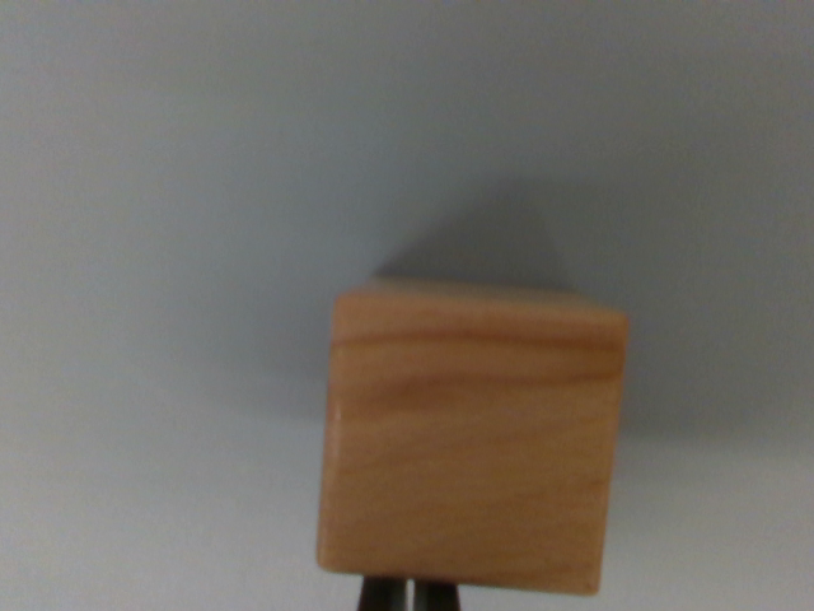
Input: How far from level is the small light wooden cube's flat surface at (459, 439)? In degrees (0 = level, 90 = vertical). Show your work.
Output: Normal (right, down, forward): x=-0.05, y=0.06, z=-1.00
Up: x=-0.05, y=0.10, z=-0.99
Result: 3°
